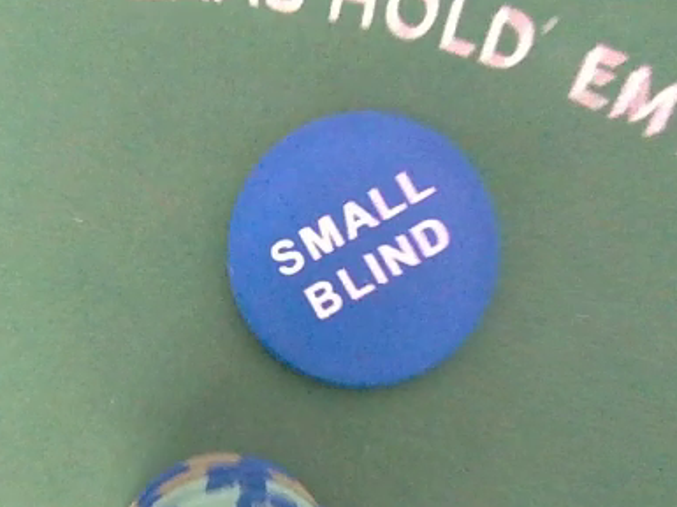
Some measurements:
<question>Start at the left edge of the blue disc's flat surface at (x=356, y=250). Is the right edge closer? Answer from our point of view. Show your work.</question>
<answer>Normal (right, down, forward): [0.13, -0.20, -0.97]
Result: No.</answer>
